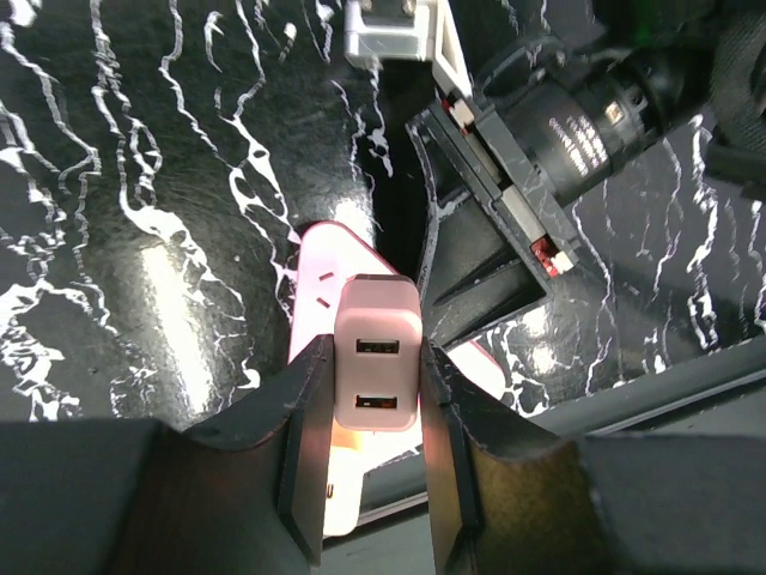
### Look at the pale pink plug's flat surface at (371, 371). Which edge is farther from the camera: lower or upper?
lower

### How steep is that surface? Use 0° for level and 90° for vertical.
18 degrees

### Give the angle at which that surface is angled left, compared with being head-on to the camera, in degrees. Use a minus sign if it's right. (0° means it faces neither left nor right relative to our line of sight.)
2

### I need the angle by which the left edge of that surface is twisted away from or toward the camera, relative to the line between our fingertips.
0 degrees

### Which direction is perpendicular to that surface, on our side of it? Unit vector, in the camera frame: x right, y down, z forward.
[-0.01, 0.34, -0.94]

